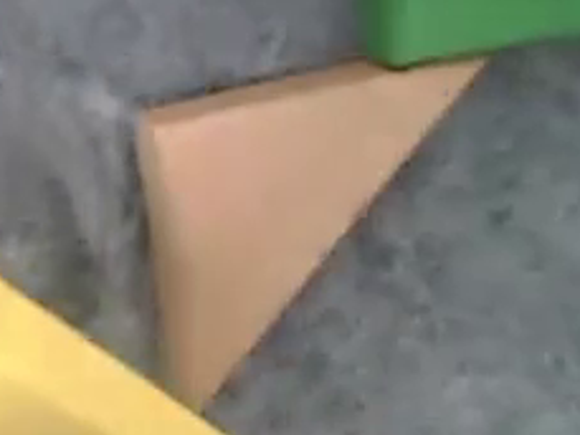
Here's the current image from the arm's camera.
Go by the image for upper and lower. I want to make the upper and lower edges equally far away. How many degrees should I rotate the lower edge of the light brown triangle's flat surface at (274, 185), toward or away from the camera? Turn it 14° toward the camera.
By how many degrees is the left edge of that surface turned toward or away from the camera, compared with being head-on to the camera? 21° toward the camera.
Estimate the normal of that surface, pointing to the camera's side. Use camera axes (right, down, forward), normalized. x=0.35, y=0.26, z=-0.90
